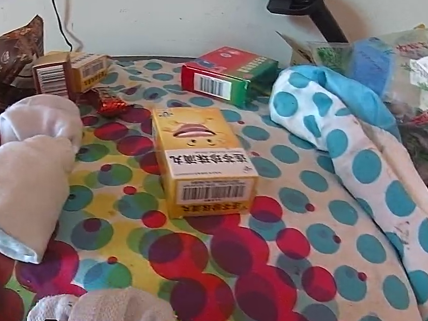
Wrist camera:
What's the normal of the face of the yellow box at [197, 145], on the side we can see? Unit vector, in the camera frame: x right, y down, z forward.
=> (0.13, -0.81, -0.57)
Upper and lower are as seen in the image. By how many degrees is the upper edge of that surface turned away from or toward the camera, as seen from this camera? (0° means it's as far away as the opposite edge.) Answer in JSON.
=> {"direction": "away", "degrees": 57}
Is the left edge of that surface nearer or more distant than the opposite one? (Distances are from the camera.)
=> nearer
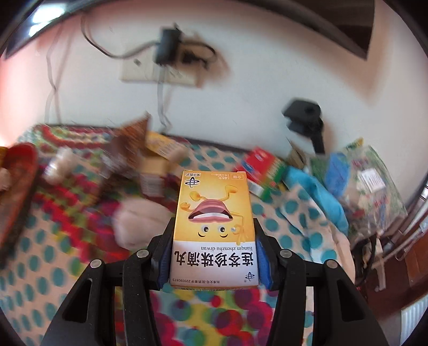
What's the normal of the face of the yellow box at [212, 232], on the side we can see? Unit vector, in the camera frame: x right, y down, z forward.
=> (0.03, -0.66, -0.75)
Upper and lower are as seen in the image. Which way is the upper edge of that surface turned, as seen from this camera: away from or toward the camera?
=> away
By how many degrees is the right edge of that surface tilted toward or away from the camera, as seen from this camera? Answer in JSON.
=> {"direction": "away", "degrees": 2}
